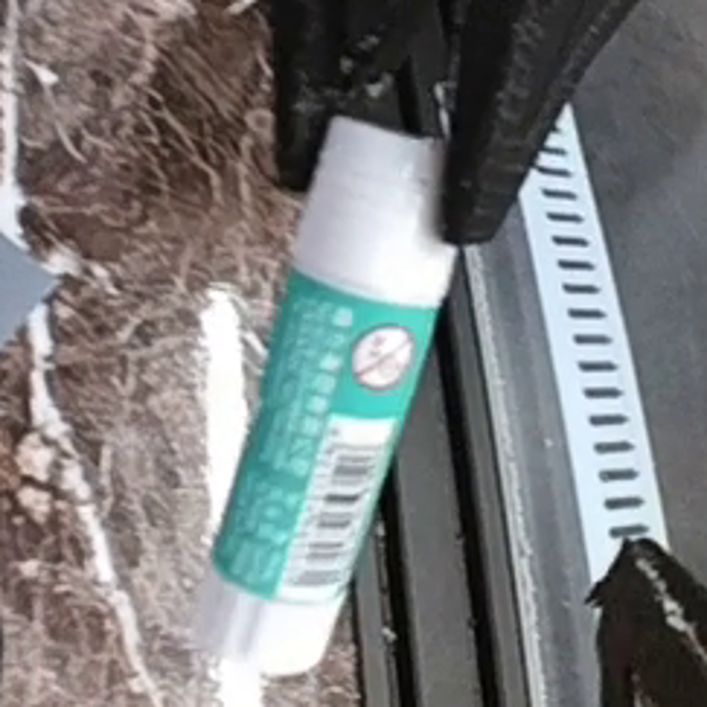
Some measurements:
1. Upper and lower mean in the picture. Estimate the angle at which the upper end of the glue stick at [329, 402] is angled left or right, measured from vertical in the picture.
right by 17°
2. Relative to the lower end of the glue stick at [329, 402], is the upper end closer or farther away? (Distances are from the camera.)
closer
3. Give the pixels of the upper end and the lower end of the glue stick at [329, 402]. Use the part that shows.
[406, 133] and [246, 668]
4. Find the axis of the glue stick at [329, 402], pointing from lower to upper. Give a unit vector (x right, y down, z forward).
(0.27, -0.93, -0.26)
